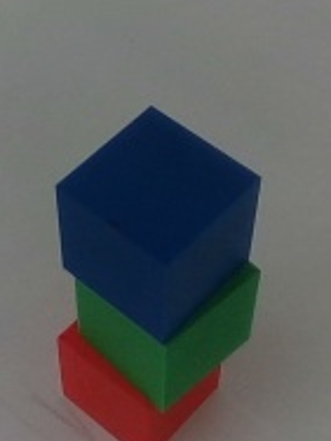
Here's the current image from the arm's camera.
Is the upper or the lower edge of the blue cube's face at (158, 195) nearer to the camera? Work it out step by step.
Normal (right, down, forward): [0.03, -0.56, -0.83]
Result: Lower.

